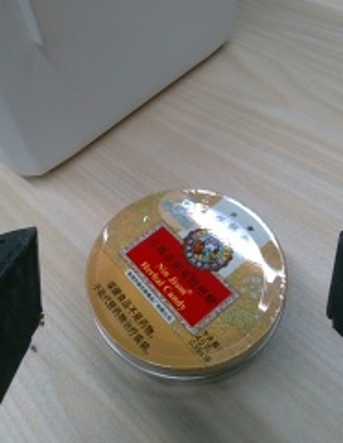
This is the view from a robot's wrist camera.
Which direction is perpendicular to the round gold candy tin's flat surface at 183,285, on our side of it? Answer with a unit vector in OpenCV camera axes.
[-0.04, -0.54, -0.84]
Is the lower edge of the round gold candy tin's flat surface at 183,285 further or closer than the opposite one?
closer
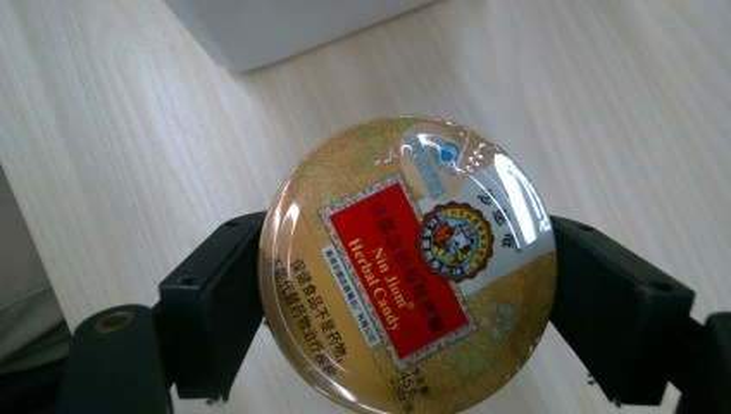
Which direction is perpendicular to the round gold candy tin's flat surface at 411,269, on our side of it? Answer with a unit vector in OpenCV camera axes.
[0.03, -0.04, -1.00]
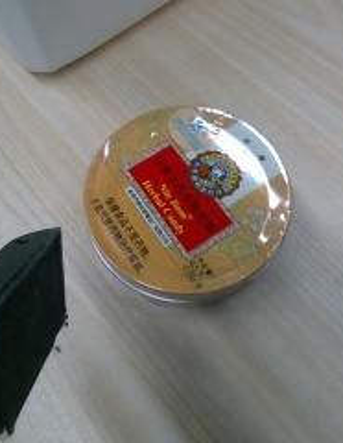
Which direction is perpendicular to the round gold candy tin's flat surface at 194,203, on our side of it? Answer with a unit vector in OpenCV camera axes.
[0.00, -0.36, -0.93]
